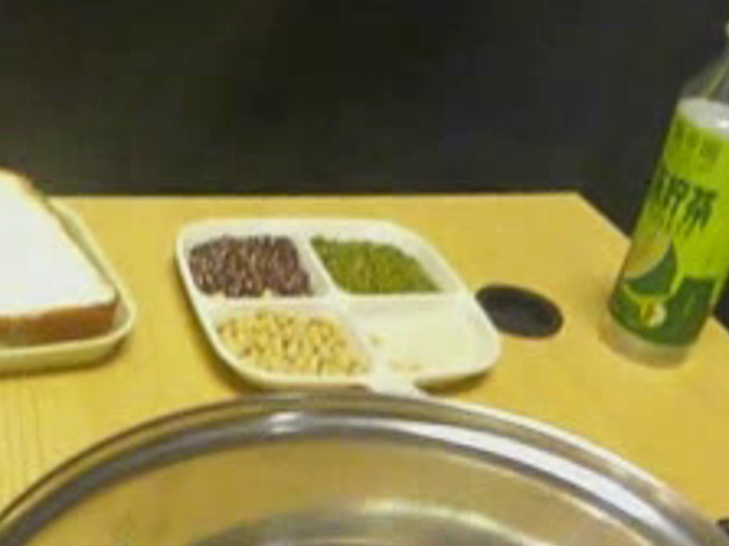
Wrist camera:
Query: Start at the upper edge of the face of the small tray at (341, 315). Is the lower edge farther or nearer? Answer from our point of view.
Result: Nearer.
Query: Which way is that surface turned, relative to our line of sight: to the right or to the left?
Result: Right.
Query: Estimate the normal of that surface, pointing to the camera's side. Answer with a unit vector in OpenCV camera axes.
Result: x=0.21, y=-0.84, z=-0.50
